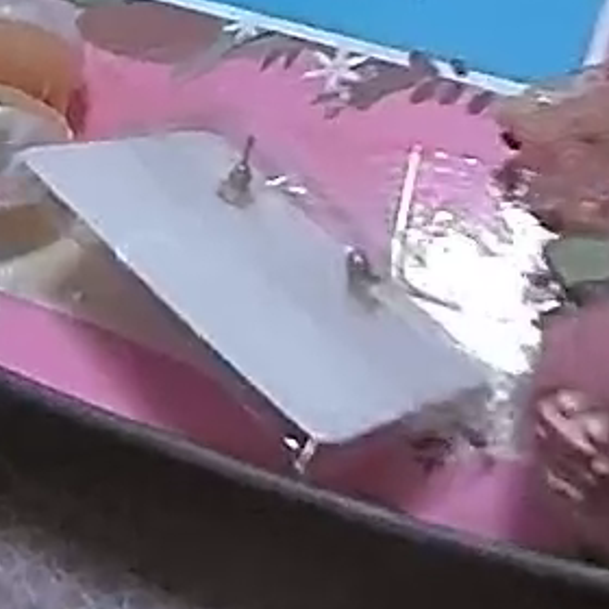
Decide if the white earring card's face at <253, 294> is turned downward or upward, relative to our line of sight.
Up
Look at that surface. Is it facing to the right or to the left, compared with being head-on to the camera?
Right
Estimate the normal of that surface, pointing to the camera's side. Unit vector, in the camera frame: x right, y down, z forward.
[0.38, -0.75, -0.54]
